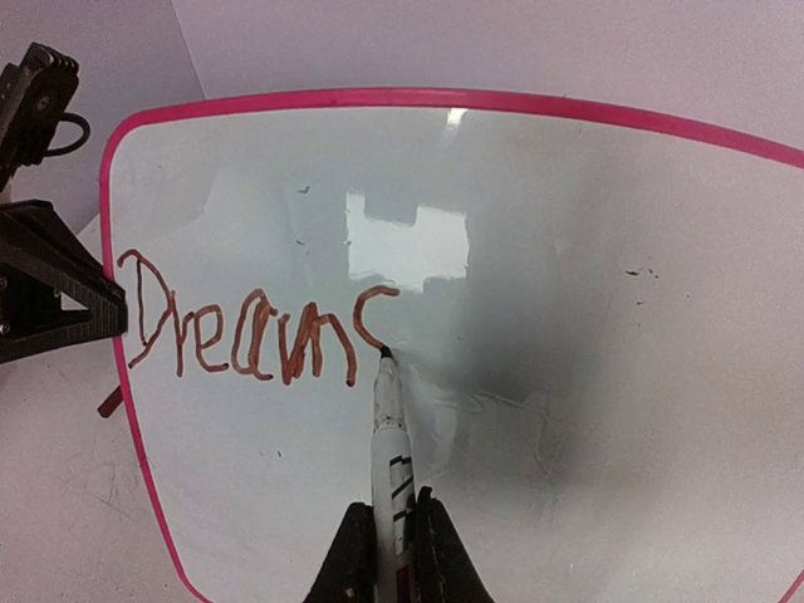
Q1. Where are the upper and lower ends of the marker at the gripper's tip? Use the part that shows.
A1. (386,346) and (398,602)

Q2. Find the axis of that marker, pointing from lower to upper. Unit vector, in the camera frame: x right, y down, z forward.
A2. x=-0.06, y=-0.47, z=0.88

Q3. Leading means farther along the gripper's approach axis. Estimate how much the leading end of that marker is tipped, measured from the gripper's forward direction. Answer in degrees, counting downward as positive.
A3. -2

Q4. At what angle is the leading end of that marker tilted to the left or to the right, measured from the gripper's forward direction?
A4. Left by 2°.

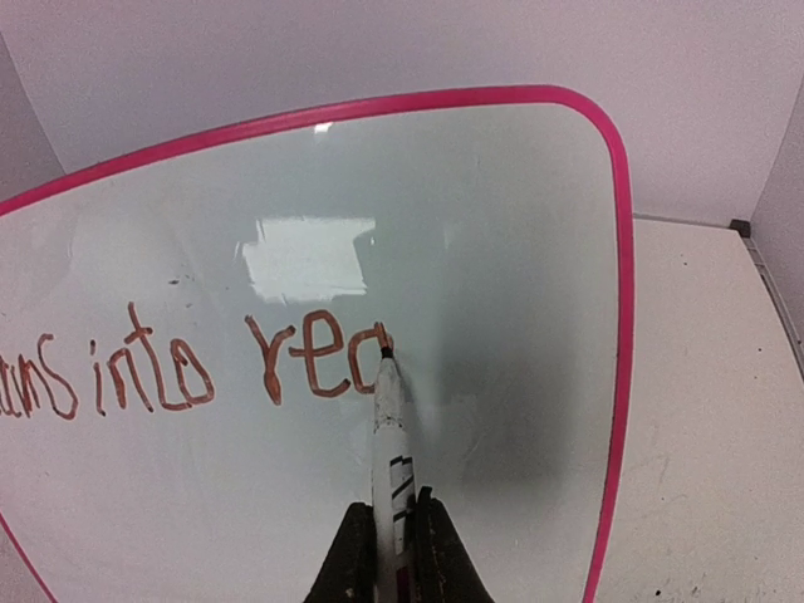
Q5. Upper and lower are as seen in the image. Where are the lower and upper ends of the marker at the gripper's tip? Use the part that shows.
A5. (397,602) and (386,323)

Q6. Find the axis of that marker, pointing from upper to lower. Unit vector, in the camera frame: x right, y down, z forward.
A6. x=0.05, y=0.36, z=-0.93

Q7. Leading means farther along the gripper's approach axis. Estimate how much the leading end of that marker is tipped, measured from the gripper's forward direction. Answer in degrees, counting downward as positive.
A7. 5

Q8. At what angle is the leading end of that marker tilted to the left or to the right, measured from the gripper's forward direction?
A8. Left by 1°.

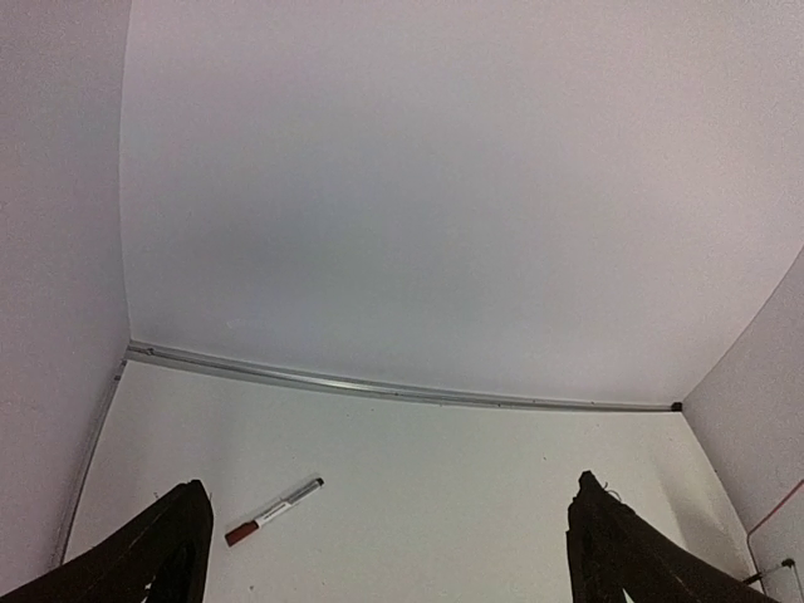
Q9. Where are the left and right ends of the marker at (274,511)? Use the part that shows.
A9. (226,541) and (322,479)

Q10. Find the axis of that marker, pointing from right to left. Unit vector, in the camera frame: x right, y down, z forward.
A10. x=-0.60, y=0.26, z=-0.76

